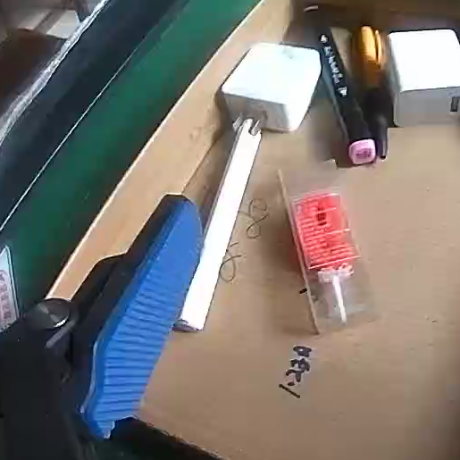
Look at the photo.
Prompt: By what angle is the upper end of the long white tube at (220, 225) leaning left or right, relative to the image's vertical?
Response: Right by 16°.

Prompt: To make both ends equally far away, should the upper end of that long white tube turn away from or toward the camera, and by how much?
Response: Turn it toward the camera by 29°.

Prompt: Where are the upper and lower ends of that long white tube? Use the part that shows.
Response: (253, 119) and (190, 332)

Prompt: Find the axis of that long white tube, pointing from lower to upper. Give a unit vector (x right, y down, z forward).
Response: x=0.25, y=-0.85, z=0.46

